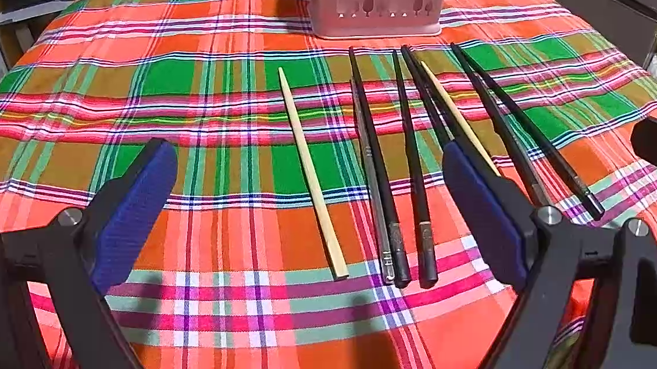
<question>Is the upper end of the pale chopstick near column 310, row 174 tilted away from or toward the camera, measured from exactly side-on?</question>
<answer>away</answer>
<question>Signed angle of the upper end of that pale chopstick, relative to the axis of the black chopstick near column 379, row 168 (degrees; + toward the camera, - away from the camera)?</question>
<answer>1</answer>
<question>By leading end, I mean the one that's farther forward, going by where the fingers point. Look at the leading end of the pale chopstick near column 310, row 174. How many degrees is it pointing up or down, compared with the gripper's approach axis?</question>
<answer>13 degrees up</answer>
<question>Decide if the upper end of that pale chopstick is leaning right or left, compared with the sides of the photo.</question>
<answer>left</answer>
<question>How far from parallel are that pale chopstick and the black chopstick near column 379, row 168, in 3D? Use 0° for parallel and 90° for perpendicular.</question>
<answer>10 degrees</answer>
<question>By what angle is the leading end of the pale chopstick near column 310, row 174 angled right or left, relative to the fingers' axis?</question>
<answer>13 degrees left</answer>
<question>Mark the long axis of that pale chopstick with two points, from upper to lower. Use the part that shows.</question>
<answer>column 279, row 67 and column 342, row 278</answer>
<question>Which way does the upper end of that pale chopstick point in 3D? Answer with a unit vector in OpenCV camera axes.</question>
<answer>x=-0.26, y=-0.76, z=0.59</answer>
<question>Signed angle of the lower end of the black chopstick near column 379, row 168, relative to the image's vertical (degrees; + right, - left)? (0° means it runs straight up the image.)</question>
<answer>14</answer>
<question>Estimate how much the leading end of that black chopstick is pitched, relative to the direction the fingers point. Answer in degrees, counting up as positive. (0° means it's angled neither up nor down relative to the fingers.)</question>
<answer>14</answer>
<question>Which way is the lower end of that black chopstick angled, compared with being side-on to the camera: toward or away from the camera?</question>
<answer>toward</answer>
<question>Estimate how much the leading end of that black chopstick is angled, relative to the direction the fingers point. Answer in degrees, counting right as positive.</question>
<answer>-2</answer>
